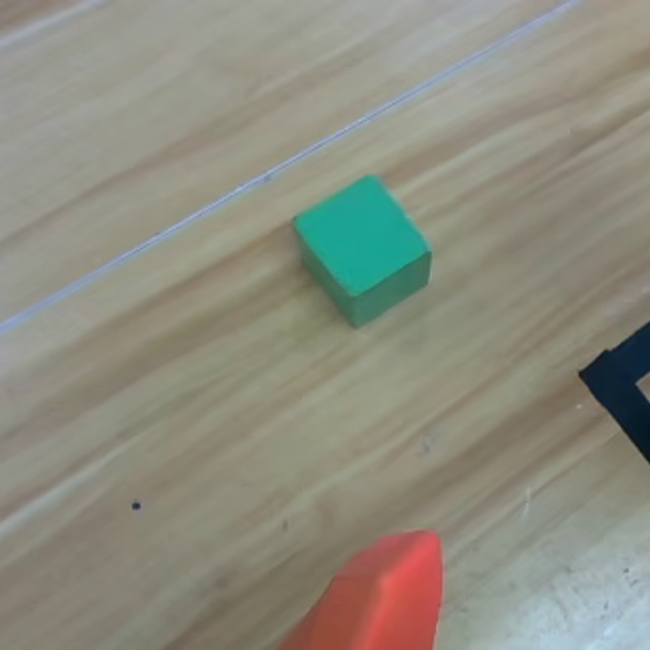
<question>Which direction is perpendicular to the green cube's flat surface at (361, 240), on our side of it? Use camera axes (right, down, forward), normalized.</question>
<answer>[-0.09, -0.32, -0.94]</answer>
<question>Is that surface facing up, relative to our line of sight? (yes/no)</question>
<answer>Yes</answer>
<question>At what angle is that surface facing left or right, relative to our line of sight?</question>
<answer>3 degrees left</answer>
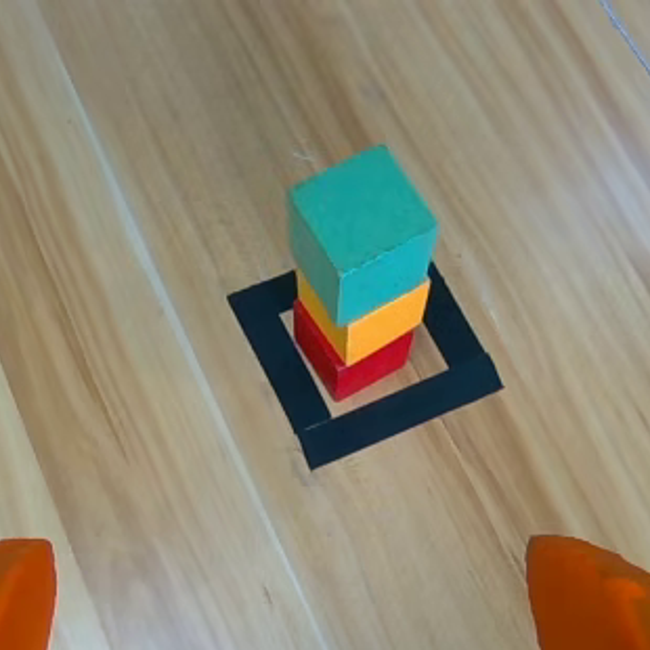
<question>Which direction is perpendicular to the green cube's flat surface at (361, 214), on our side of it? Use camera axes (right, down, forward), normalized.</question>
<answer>[0.01, -0.43, -0.90]</answer>
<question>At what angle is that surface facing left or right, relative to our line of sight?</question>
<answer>3 degrees right</answer>
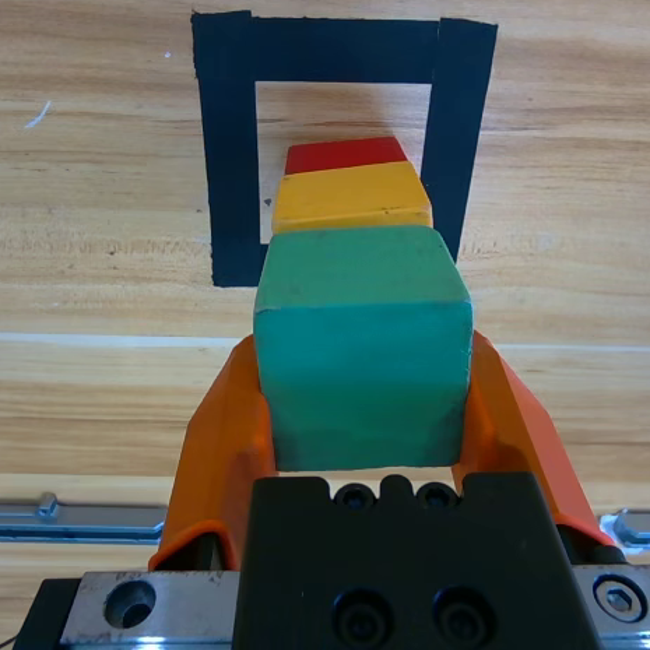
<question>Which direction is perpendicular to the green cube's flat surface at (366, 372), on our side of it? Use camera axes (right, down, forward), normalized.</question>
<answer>[-0.01, 0.46, -0.89]</answer>
